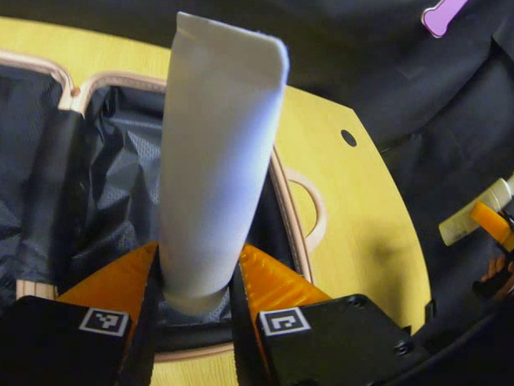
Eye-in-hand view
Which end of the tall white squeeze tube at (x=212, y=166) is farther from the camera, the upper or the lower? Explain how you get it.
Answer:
Ends: upper (x=233, y=17); lower (x=185, y=313)
Axis, lower to upper (right, down, forward): [0.20, -0.80, -0.57]
Result: lower
